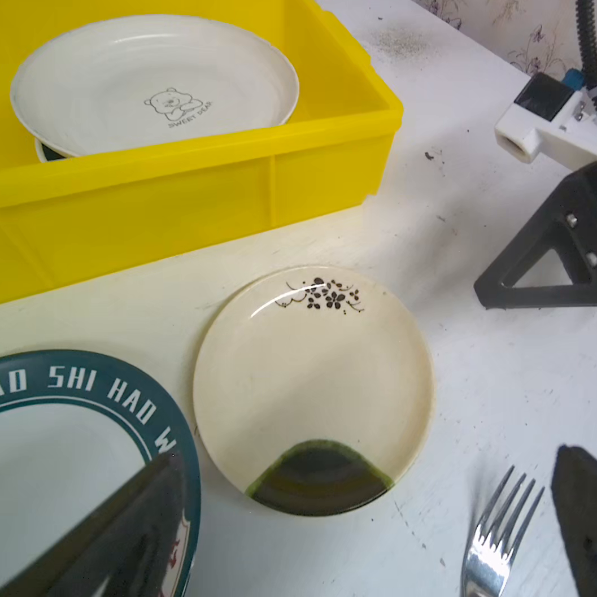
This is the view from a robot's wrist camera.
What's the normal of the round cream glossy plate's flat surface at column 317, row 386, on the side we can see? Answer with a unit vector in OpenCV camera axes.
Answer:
x=0.04, y=-0.54, z=-0.84
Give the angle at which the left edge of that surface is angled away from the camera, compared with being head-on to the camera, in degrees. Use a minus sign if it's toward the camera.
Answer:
-4
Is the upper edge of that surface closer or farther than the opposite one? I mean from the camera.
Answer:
farther
